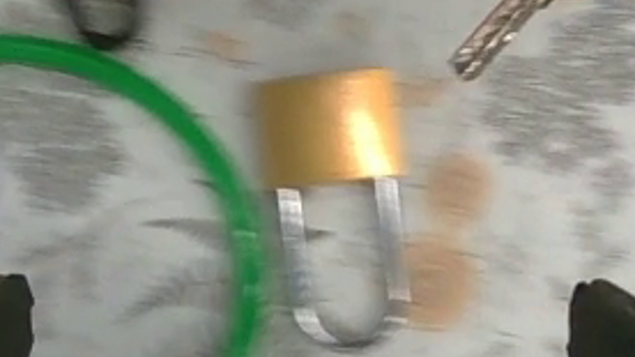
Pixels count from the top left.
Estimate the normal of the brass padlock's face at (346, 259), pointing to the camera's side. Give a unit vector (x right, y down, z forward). [-0.05, -0.02, -1.00]
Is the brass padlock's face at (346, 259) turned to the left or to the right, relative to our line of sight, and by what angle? Left by 1°.
